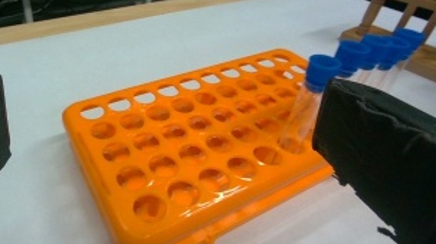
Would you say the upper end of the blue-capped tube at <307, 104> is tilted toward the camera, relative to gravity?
yes

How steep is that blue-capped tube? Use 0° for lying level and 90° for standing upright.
80 deg

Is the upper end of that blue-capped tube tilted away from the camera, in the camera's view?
no

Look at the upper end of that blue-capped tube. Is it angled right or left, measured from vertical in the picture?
right

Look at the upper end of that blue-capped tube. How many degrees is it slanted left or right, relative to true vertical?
2 deg left

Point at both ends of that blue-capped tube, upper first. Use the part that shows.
<326, 55> and <288, 151>

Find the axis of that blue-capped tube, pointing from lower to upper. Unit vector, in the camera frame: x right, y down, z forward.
(0.09, -0.64, -0.76)

